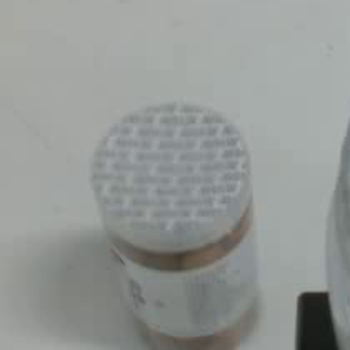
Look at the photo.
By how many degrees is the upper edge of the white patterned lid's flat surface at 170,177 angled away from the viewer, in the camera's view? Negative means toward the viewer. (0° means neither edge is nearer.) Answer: 34
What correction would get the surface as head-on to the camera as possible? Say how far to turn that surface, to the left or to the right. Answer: Turn it to the right by 6 degrees.
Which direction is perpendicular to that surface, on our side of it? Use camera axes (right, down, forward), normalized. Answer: (-0.08, -0.57, -0.82)
